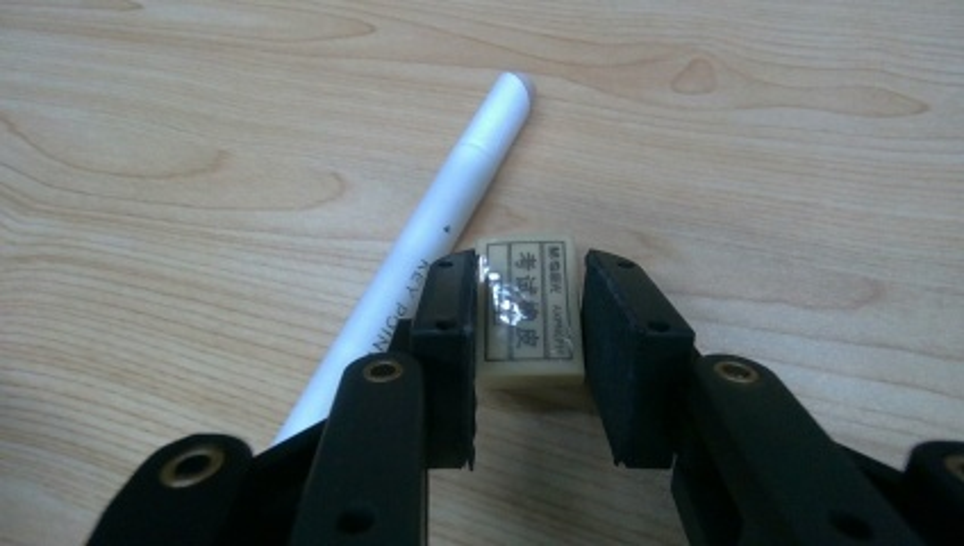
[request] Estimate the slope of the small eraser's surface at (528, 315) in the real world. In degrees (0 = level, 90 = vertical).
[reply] 4°
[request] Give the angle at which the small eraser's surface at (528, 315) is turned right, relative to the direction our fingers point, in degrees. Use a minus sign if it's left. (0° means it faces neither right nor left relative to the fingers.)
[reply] -4
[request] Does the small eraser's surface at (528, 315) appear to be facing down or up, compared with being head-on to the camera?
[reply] up
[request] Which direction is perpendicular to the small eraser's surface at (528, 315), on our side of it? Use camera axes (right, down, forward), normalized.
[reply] x=-0.05, y=-0.42, z=-0.91
